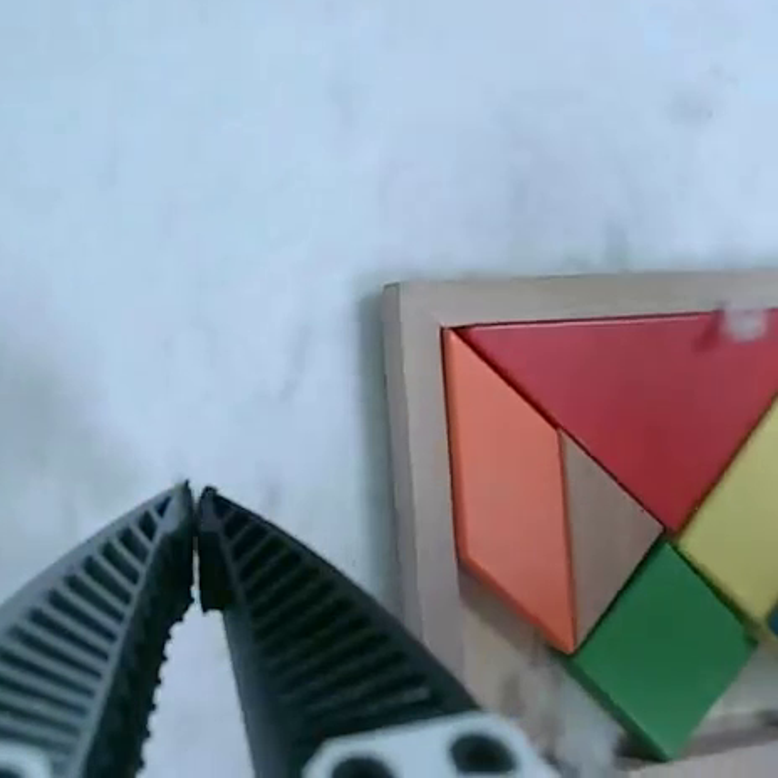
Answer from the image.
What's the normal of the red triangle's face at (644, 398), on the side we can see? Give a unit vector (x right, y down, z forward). (0.37, -0.02, -0.93)
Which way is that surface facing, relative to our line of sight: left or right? right
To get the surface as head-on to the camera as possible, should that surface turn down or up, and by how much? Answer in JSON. {"turn": "down", "degrees": 1}
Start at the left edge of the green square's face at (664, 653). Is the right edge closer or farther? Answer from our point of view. farther
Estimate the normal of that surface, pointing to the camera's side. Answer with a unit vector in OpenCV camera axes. (0.36, -0.02, -0.93)
